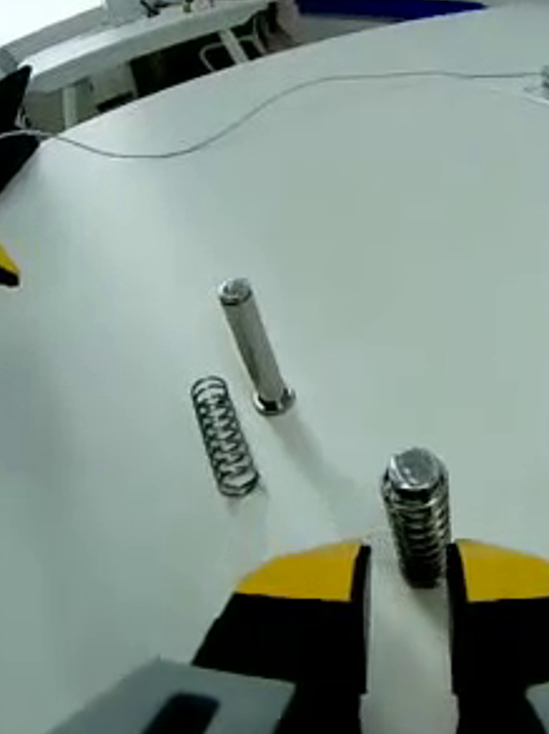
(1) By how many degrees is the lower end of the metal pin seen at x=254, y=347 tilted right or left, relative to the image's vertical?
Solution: right by 21°
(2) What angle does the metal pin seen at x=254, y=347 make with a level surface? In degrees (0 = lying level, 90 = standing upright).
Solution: 89°
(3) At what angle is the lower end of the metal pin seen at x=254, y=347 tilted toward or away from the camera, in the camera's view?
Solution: away by 42°
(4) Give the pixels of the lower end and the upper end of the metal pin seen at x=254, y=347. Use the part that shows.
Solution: x=280, y=413 and x=230, y=280
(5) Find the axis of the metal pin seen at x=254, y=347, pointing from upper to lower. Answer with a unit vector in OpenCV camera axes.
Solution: (0.24, 0.68, 0.69)
